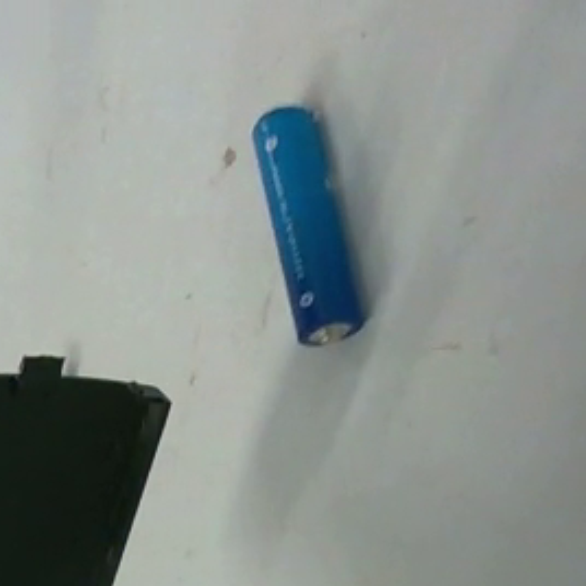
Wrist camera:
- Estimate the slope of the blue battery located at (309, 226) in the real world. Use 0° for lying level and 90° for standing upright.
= 1°.
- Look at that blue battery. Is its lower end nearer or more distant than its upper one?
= Nearer.
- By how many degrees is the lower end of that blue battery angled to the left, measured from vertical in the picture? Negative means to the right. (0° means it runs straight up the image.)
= -15
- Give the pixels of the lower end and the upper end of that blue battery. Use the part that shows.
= (339, 340) and (277, 108)
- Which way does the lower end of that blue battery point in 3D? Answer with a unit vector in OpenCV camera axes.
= (0.25, 0.87, -0.42)
